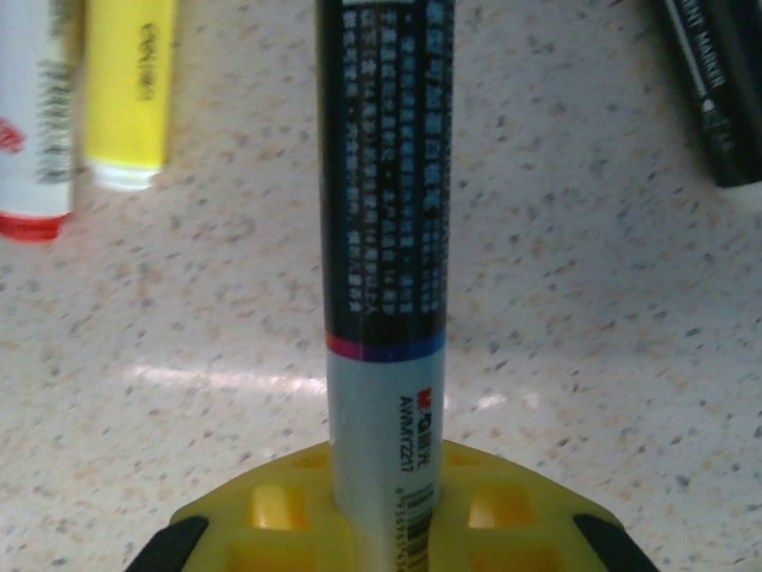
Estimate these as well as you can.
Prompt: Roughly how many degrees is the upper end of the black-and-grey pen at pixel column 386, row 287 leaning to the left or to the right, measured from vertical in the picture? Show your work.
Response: Ends: upper column 384, row 0; lower column 388, row 571
Result: 0 degrees

